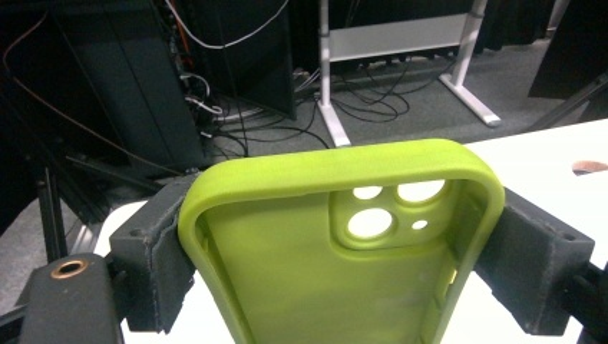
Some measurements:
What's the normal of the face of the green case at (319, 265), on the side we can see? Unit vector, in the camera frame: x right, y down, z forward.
[0.08, 0.55, -0.83]
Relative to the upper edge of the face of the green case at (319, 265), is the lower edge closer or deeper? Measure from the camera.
Deeper.
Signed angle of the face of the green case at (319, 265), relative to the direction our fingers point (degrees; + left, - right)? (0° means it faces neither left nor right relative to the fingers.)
-5
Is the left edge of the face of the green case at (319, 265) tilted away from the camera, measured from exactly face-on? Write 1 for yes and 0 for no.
0
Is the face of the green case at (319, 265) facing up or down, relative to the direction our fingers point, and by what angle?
16° down.
